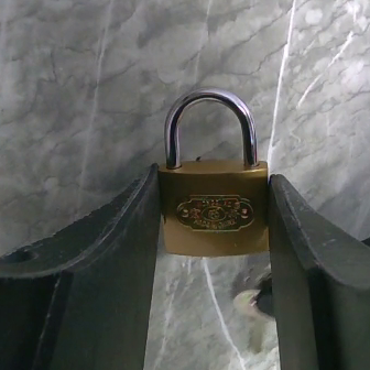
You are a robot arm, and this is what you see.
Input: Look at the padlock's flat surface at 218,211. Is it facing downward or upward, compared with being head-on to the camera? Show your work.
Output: Normal (right, down, forward): [-0.10, 0.44, -0.89]
Result: Down.
